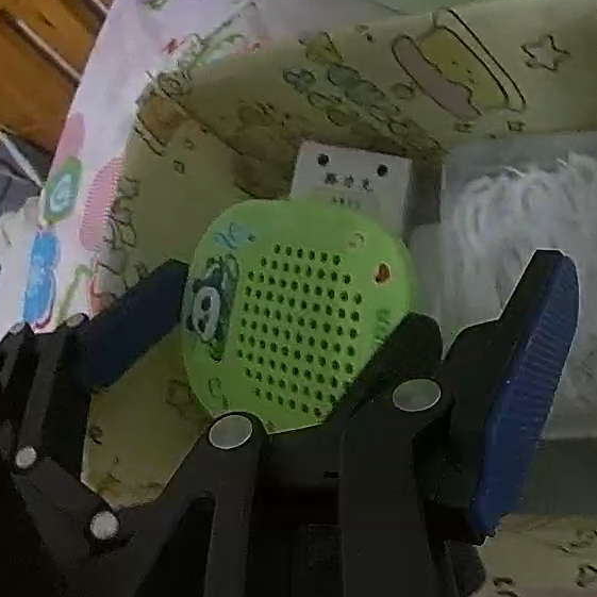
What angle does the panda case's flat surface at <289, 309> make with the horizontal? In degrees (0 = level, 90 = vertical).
6°.
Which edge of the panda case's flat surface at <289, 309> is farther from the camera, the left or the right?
Left.
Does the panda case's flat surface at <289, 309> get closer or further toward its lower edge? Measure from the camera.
Closer.
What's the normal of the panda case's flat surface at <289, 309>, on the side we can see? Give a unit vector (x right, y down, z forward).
x=-0.63, y=-0.15, z=-0.76
